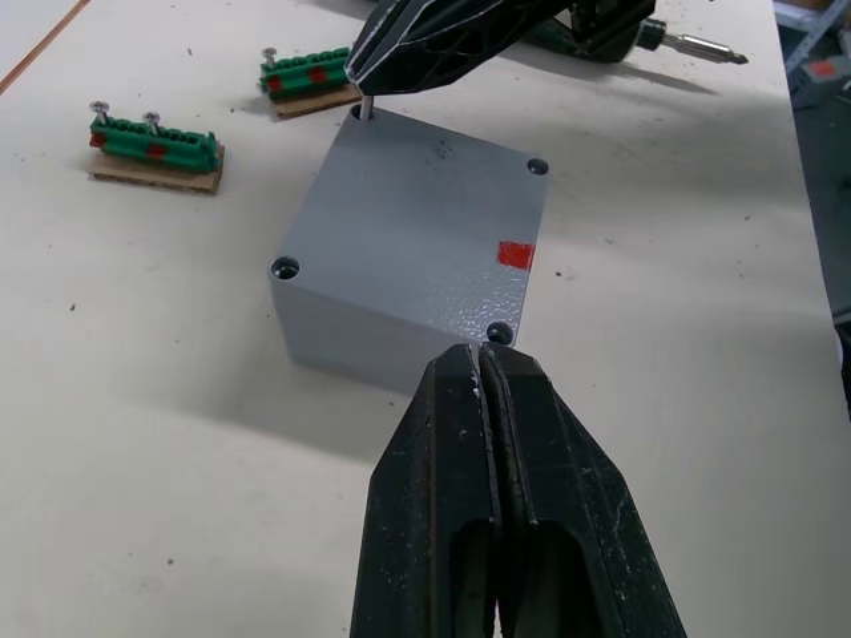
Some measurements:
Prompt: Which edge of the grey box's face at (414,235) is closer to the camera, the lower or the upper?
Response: Lower.

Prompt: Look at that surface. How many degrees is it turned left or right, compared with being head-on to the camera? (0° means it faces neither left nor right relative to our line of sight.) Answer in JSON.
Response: {"direction": "right", "degrees": 11}

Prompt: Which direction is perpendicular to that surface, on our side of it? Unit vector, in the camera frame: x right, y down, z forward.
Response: (0.18, -0.43, -0.89)

